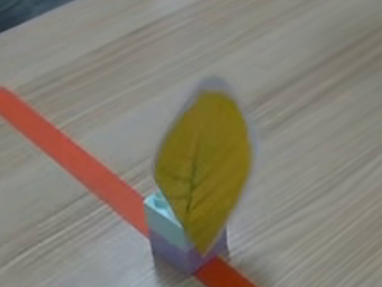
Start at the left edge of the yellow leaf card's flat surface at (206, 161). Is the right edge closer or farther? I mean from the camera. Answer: farther
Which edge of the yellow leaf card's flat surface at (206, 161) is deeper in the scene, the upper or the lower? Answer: the lower edge
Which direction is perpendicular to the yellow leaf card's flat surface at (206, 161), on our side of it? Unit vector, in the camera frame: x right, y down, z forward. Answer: (0.64, 0.44, -0.63)
